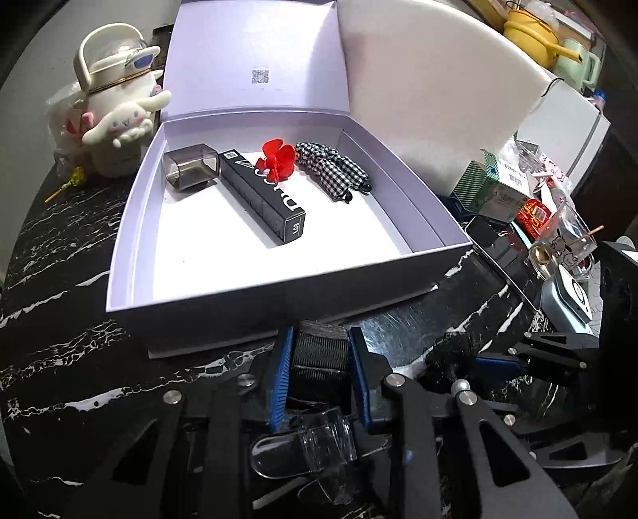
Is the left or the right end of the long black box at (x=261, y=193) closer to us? the right end
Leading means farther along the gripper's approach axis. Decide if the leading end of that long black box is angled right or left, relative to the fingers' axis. left
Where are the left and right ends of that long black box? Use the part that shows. (x=220, y=153) and (x=301, y=234)
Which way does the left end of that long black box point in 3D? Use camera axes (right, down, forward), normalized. (-0.65, -0.68, 0.34)
